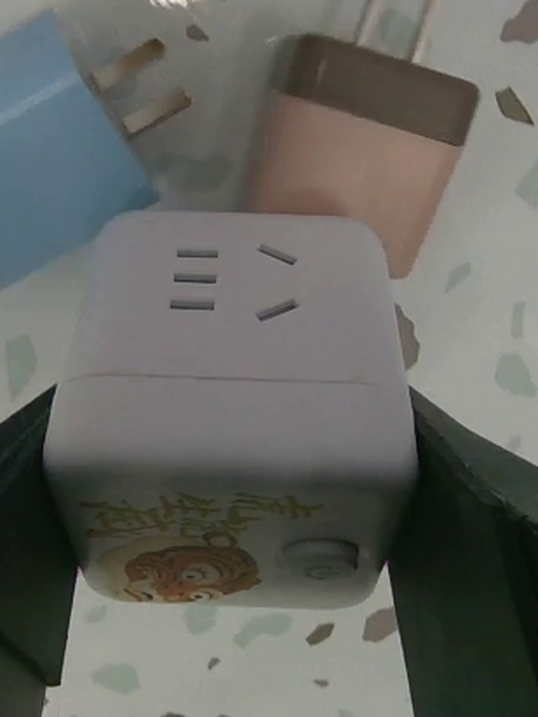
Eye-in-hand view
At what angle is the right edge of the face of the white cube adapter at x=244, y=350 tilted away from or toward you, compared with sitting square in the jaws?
2° away

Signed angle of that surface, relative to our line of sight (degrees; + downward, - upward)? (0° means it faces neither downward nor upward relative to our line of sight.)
-36

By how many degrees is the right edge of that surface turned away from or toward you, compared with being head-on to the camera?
3° away

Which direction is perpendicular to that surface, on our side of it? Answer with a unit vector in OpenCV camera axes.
[0.06, -0.58, -0.81]

